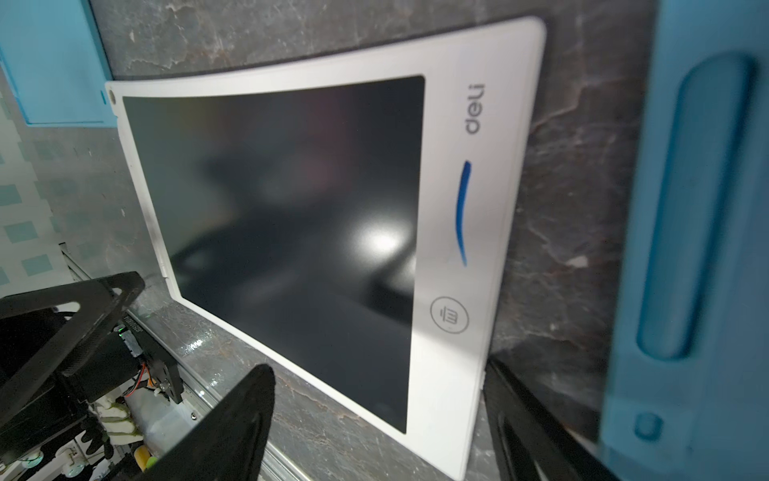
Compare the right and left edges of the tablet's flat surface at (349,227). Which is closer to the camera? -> right
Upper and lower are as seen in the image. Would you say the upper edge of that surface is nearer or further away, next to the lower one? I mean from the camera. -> nearer
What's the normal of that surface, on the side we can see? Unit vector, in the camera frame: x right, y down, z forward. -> x=-0.49, y=0.33, z=-0.81
